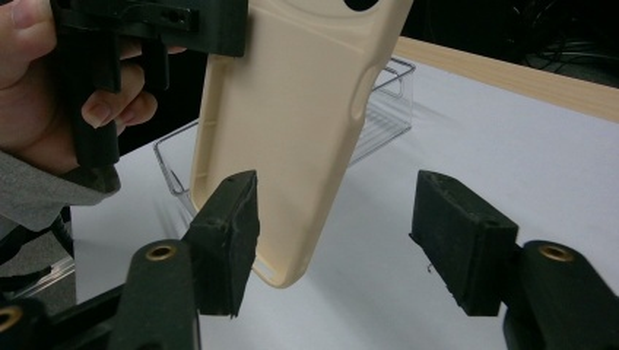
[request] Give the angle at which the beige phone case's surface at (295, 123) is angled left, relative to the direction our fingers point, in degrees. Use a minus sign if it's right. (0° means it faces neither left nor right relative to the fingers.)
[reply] 45
